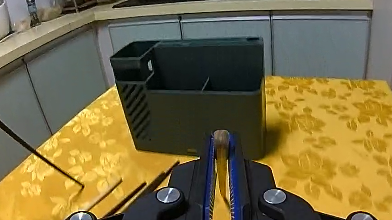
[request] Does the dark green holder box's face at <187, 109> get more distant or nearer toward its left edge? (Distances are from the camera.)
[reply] More distant.
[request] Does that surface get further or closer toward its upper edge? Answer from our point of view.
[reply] Closer.
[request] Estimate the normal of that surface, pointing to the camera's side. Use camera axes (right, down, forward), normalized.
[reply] (-0.29, 0.54, -0.79)
